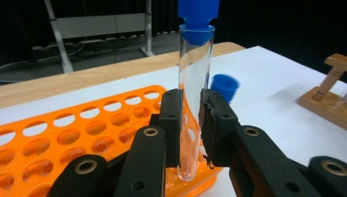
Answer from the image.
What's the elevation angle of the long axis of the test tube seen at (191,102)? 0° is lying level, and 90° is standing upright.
82°
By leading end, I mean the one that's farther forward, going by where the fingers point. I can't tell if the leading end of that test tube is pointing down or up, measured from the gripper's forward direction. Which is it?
Down
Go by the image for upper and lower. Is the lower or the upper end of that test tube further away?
The lower end
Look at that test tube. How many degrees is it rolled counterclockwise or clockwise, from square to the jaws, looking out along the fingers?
0°
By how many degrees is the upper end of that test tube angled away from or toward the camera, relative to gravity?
4° away from the camera
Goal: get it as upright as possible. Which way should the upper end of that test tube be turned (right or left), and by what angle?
Turn it 6° right
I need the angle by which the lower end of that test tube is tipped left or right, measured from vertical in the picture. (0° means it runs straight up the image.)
4° left
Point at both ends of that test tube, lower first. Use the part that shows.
(186,180) and (196,25)
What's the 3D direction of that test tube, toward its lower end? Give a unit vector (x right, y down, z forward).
x=0.00, y=0.84, z=0.54
